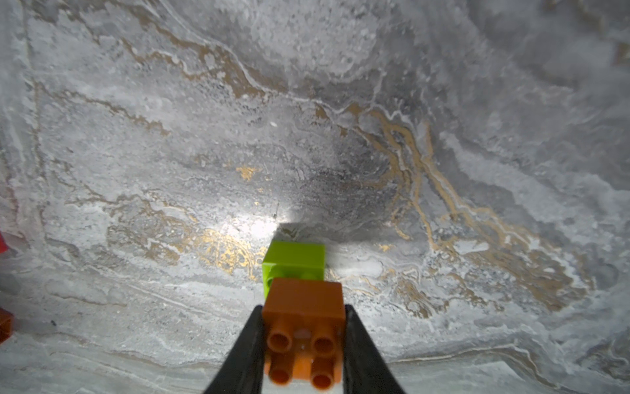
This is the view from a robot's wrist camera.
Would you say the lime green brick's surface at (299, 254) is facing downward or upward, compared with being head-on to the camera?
up

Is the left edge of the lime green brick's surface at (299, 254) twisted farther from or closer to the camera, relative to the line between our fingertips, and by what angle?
1 degree closer

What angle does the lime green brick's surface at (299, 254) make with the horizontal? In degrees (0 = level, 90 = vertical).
88 degrees

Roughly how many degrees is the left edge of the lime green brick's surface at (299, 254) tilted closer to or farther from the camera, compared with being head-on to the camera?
2 degrees closer

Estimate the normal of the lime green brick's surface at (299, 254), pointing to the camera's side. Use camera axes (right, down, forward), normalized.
[0.05, -0.91, -0.41]

